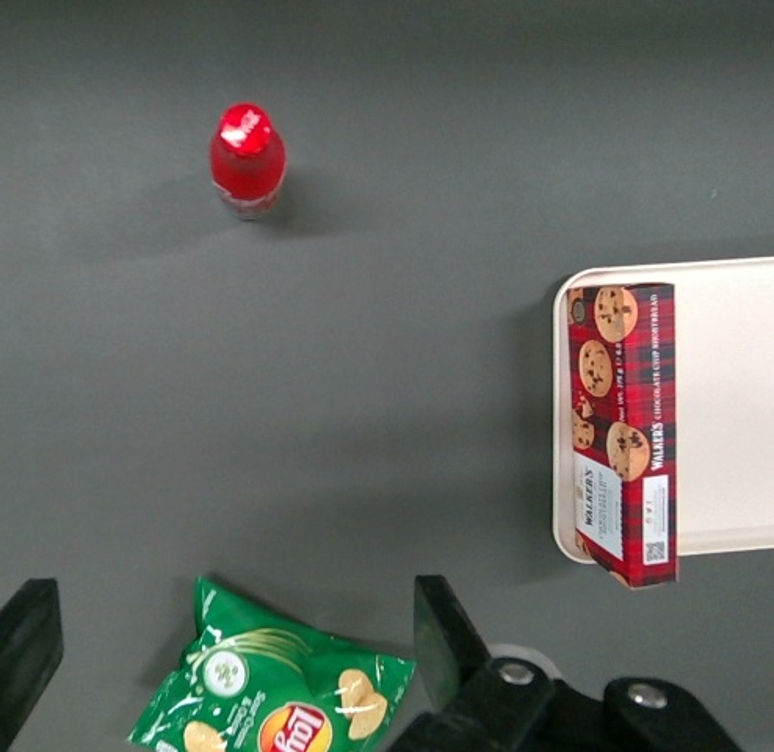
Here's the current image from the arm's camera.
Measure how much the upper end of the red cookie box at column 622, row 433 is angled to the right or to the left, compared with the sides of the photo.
left by 1°
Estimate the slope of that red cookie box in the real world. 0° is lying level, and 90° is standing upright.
1°
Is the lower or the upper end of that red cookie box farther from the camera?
lower
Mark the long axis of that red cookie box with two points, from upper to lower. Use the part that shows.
column 620, row 285 and column 624, row 586
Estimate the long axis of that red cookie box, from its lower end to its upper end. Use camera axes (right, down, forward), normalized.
[-0.07, -0.99, -0.14]
